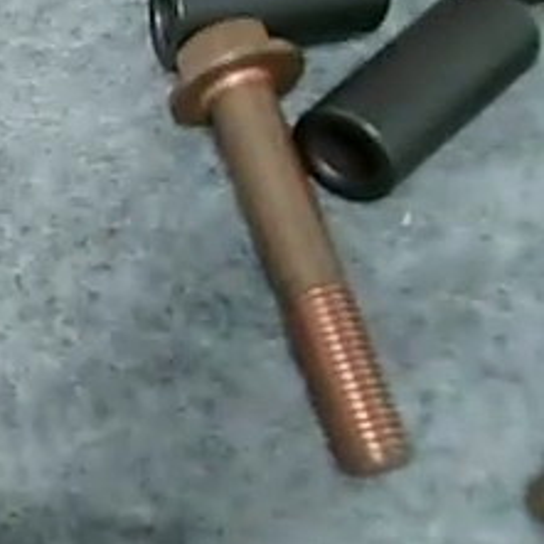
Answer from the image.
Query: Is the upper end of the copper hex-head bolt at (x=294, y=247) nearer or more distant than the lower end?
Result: more distant
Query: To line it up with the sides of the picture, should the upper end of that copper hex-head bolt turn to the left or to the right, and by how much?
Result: turn it right by 19°
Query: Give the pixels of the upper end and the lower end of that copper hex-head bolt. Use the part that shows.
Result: (x=215, y=24) and (x=374, y=474)
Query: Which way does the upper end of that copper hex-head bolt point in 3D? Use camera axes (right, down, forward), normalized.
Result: [-0.29, -0.89, 0.34]
